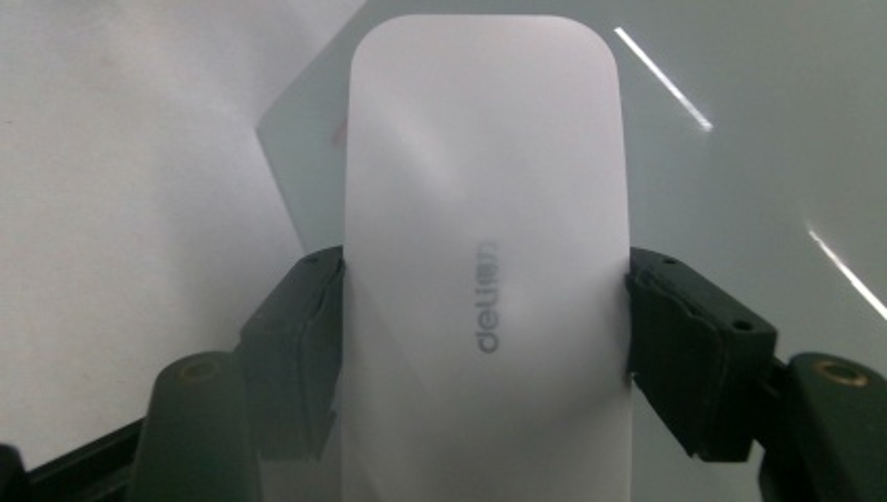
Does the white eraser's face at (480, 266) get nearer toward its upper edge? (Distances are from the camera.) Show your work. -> Normal (right, down, forward): x=-0.02, y=-0.32, z=-0.95
Result: No.
